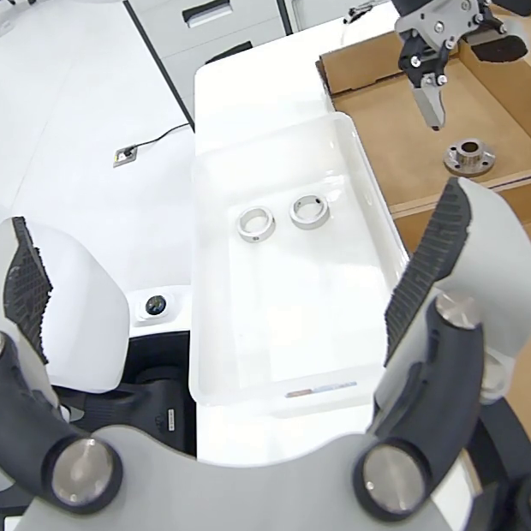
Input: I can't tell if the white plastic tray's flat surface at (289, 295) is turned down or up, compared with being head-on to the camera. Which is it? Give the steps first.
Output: Normal (right, down, forward): (-0.31, -0.49, -0.82)
Result: up
